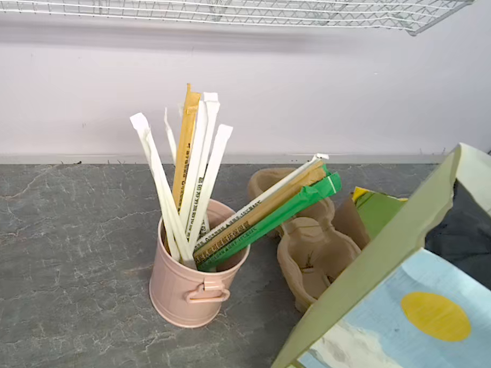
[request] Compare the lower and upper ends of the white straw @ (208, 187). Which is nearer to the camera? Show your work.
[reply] Ends: upper (225, 124); lower (191, 247)
Axis, lower to upper (right, down, forward): (0.29, -0.93, -0.21)
Result: The upper end
